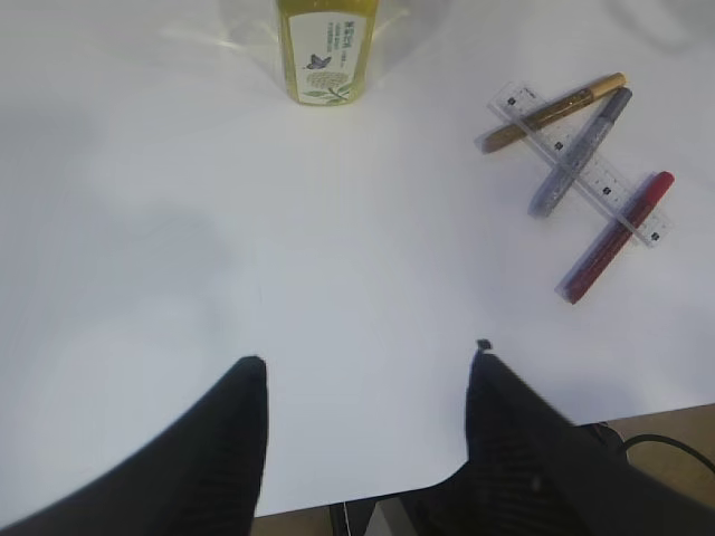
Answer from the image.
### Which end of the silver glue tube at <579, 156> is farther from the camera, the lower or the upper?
the upper end

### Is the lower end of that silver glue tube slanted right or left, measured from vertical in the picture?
left

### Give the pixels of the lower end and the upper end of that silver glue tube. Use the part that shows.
<534, 216> and <628, 89>

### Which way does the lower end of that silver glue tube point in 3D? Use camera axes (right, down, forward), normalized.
(-0.61, 0.79, -0.10)

